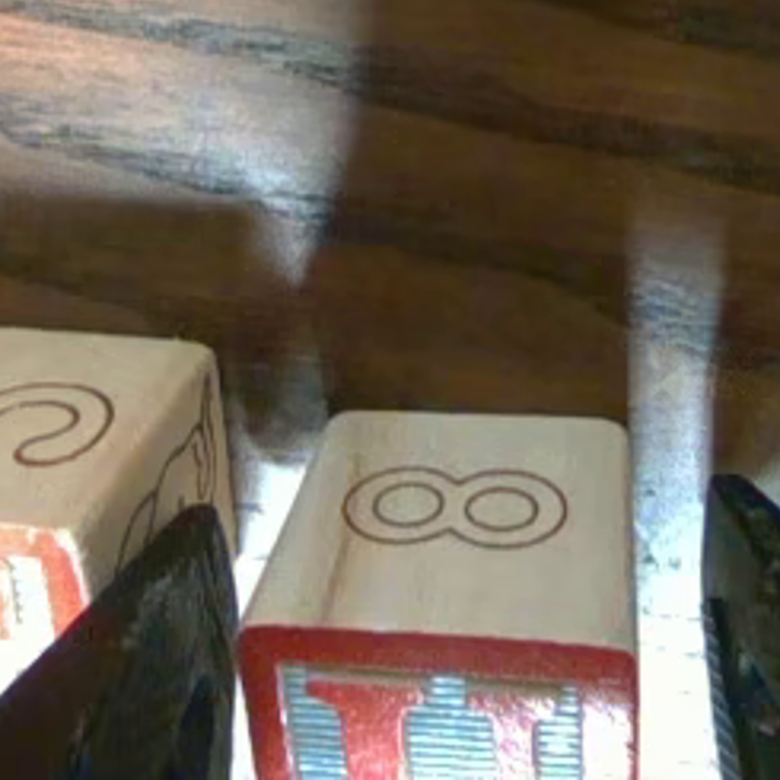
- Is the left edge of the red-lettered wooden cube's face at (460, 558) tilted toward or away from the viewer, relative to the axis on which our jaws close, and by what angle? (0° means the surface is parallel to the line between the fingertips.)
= Away from the viewer by 2 degrees.
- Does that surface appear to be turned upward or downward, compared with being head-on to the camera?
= Upward.
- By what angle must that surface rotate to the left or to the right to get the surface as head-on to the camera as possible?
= Turn it to the right by 1 degree.
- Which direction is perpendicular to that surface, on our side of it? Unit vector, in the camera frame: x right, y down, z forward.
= [-0.05, -0.83, -0.56]
